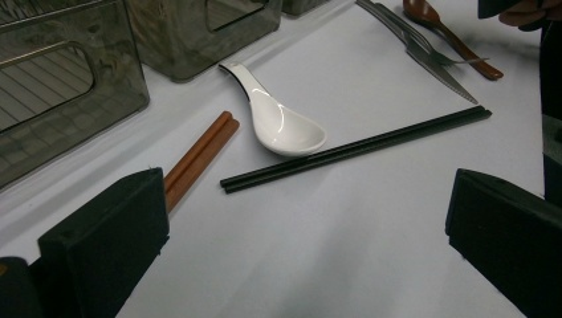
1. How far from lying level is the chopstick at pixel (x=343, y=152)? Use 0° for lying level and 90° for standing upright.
0°
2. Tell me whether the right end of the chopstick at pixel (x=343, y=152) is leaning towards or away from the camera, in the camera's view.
Away
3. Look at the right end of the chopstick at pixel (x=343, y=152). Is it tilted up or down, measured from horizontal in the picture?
Up
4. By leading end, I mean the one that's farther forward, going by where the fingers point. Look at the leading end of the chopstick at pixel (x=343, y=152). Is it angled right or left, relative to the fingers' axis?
Right
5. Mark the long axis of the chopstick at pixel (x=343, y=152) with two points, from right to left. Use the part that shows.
(x=489, y=109) and (x=221, y=188)
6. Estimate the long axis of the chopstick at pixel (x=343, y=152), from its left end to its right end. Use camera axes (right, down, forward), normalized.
[0.90, -0.25, 0.35]
